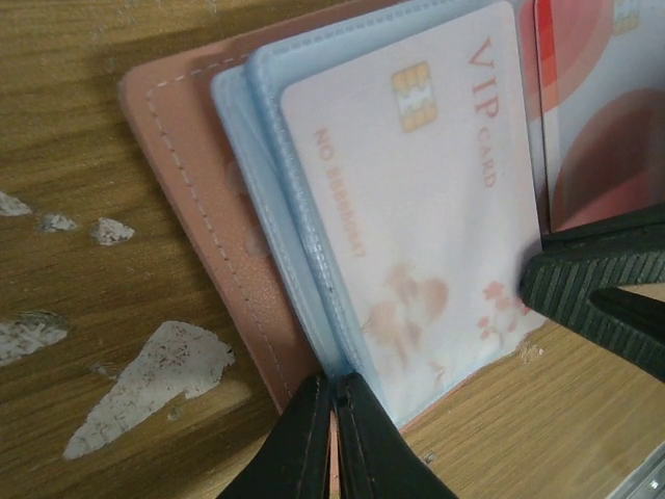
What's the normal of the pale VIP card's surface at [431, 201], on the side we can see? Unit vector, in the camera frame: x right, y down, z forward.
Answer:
x=0.47, y=0.25, z=-0.85
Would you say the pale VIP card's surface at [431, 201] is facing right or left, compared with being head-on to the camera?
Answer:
right
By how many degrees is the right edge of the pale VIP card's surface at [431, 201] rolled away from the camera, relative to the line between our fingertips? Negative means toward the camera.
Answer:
28
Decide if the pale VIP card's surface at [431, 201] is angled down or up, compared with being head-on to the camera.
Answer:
down
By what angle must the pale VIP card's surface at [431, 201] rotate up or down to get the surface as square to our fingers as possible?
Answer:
turn it 8 deg down
